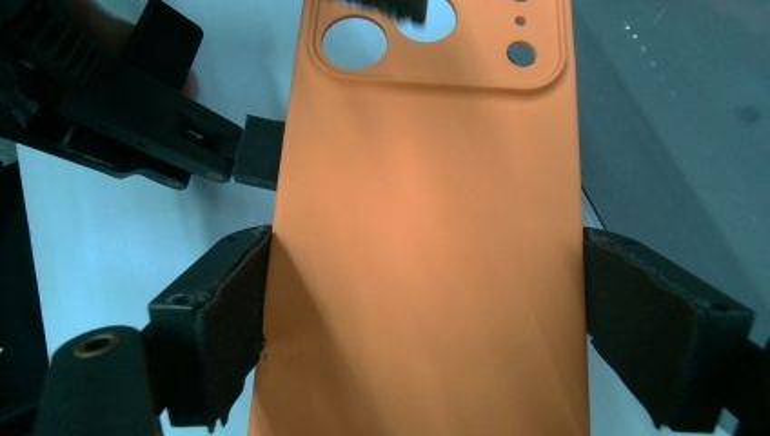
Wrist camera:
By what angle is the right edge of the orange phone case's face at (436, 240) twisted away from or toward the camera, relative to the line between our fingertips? 2 degrees toward.
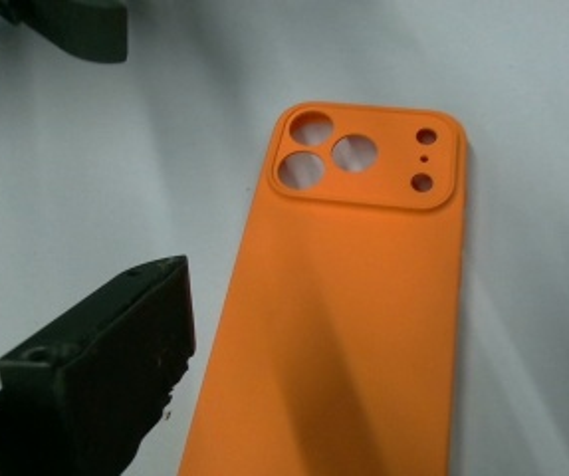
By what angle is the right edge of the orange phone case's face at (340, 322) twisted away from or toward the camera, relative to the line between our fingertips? 5 degrees toward.
